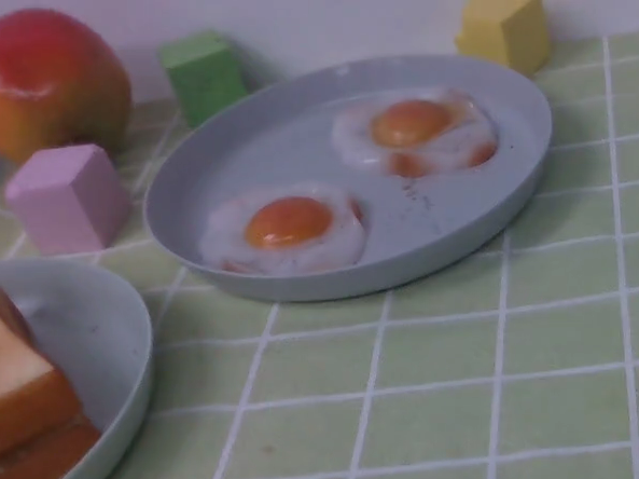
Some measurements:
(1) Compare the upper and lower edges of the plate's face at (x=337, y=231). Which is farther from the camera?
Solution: upper
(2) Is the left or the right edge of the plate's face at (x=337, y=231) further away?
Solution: left
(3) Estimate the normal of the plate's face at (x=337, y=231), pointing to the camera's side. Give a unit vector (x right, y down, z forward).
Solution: (-0.27, -0.78, -0.57)
